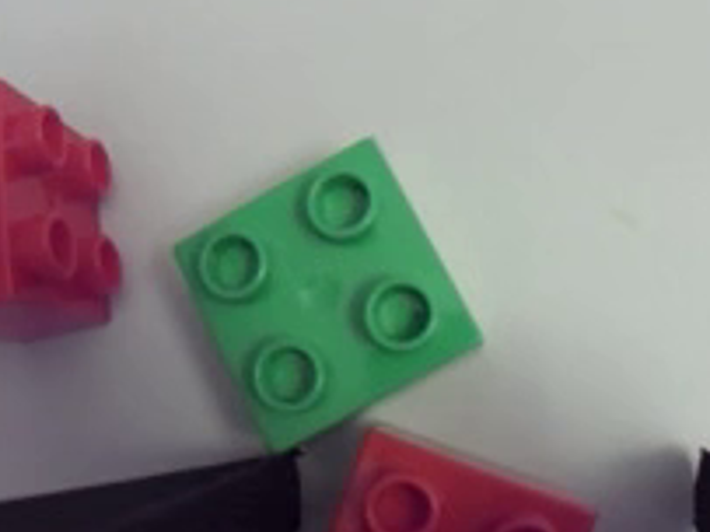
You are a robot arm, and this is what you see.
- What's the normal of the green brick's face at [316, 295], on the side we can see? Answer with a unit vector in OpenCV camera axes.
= [-0.17, -0.14, -0.98]
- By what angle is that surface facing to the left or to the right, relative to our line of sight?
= 12° to the left
